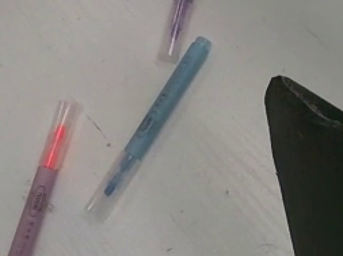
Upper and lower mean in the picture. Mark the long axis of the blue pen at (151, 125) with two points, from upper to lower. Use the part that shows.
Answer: (206, 39) and (93, 215)
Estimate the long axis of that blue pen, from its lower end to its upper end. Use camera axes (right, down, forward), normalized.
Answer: [0.54, -0.84, 0.08]
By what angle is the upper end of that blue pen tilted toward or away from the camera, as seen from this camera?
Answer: 4° away
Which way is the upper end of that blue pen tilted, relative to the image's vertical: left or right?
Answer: right
